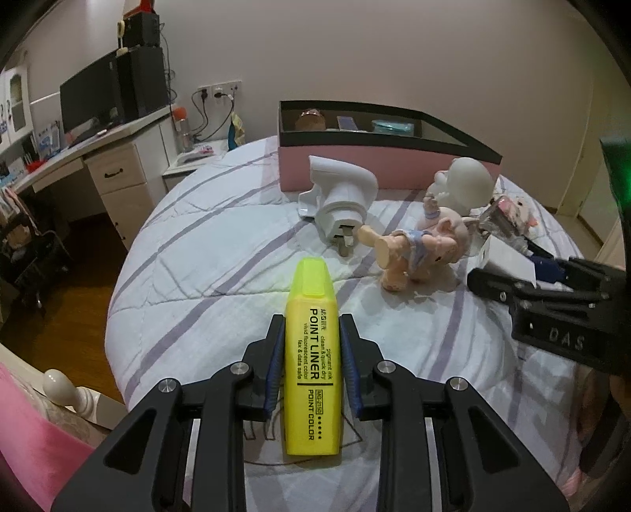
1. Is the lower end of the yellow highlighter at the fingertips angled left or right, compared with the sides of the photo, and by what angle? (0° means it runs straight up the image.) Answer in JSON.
{"direction": "right", "degrees": 1}
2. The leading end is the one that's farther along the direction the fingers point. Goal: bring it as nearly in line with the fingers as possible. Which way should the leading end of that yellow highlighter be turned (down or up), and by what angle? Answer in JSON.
{"turn": "down", "degrees": 37}
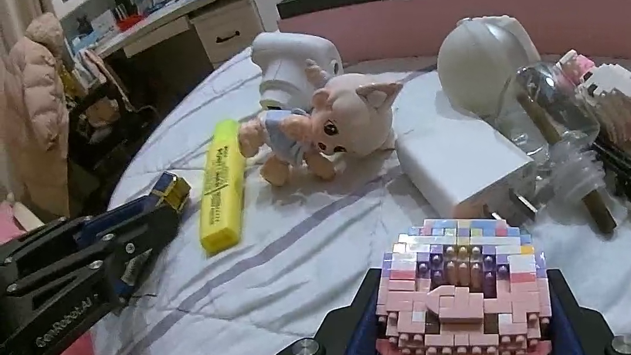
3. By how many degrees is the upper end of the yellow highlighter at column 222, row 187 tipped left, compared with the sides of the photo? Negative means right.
-3
